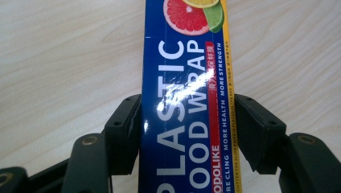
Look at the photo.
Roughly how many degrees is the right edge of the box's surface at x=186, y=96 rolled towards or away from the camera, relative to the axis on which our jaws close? 3° away
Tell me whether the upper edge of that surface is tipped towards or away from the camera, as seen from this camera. away
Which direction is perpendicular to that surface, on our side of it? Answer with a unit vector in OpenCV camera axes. x=0.06, y=-0.24, z=-0.97
